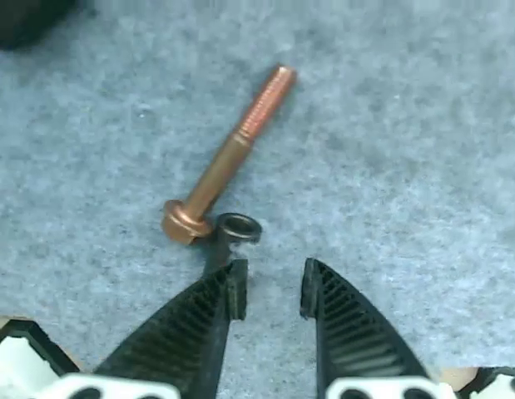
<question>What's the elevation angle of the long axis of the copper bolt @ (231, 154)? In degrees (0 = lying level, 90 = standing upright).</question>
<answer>5 deg</answer>
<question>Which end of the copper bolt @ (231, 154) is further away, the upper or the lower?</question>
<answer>The lower end</answer>
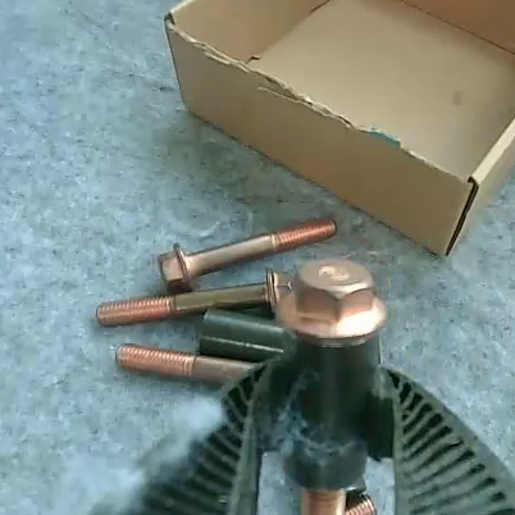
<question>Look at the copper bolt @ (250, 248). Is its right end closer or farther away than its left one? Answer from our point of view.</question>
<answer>Farther away</answer>
